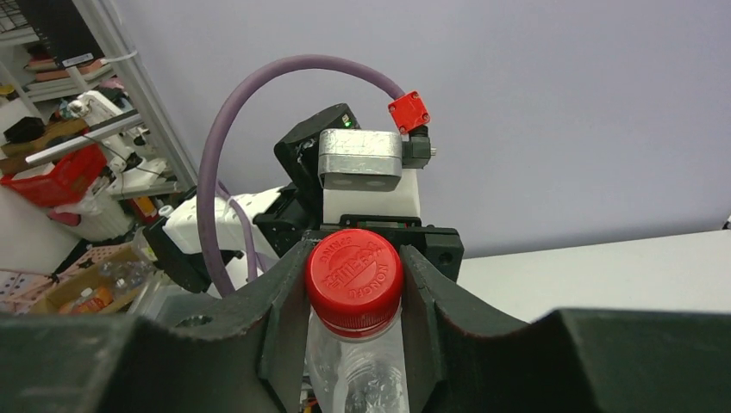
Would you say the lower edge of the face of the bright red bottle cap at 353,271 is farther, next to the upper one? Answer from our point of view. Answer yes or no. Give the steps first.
Normal (right, down, forward): [-0.01, -0.65, -0.76]
Result: No
